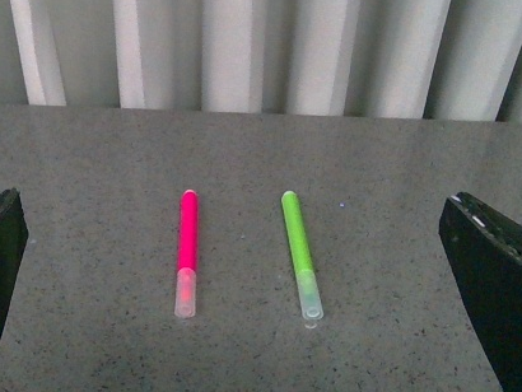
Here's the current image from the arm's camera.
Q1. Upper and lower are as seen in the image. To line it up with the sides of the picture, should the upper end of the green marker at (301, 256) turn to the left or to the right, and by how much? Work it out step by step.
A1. Ends: upper (287, 191); lower (315, 327)
Result: Turn it 11° right

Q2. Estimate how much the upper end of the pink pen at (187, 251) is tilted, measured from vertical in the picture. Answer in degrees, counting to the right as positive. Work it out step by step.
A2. Ends: upper (190, 190); lower (184, 317)
Result: 3

